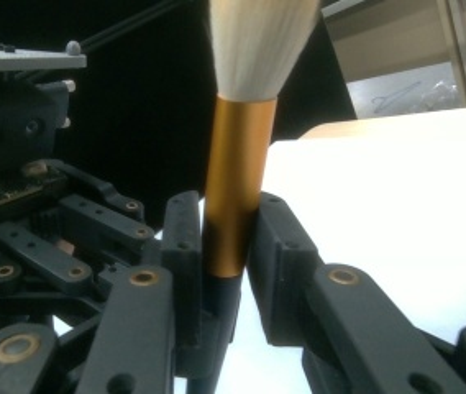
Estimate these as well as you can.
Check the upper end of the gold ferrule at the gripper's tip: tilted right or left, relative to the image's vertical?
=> right
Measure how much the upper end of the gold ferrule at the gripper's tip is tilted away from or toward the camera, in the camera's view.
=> 18° toward
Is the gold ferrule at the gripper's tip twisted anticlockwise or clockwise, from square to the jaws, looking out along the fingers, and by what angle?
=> 6° clockwise
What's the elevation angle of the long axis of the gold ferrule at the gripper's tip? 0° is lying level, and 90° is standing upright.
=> 55°
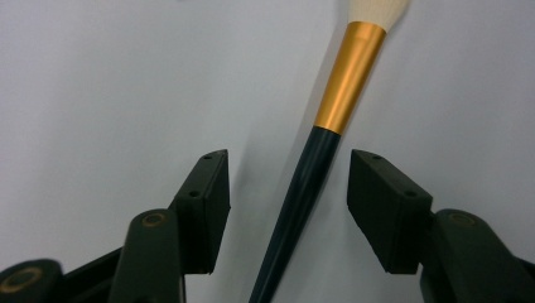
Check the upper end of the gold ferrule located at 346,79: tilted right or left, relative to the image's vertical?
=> right
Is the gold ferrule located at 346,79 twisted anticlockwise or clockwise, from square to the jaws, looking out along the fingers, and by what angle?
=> 23° clockwise
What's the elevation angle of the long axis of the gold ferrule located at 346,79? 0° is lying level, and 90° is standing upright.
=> 0°
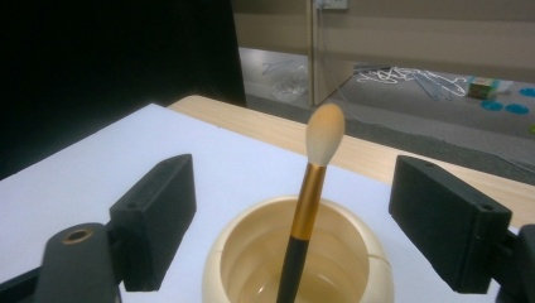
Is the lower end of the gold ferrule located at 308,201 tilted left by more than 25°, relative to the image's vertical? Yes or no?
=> no
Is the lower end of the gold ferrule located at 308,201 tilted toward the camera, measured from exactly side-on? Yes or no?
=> no
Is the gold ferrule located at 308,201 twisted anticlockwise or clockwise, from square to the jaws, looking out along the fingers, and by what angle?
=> 12° clockwise
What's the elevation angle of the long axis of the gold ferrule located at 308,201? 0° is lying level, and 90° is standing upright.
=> 56°
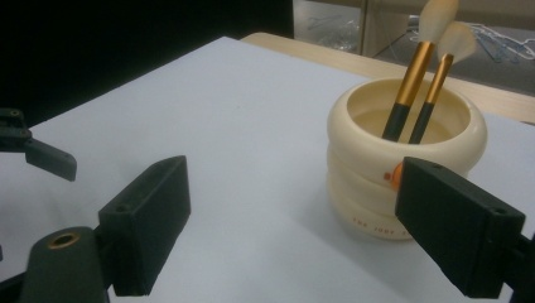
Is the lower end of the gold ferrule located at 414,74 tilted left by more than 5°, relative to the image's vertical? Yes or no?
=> yes
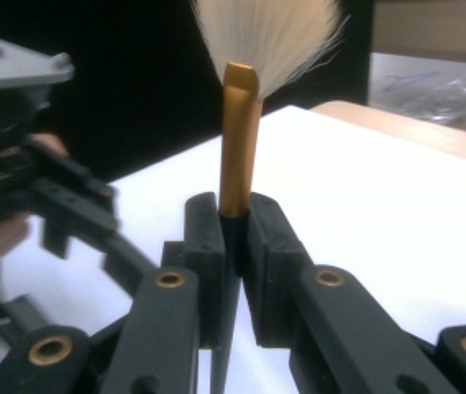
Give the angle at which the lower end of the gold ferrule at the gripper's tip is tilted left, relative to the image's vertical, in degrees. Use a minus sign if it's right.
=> 4
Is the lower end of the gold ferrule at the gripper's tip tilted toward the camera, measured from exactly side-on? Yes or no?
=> no
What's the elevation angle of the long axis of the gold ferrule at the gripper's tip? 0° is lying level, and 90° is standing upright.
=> 77°
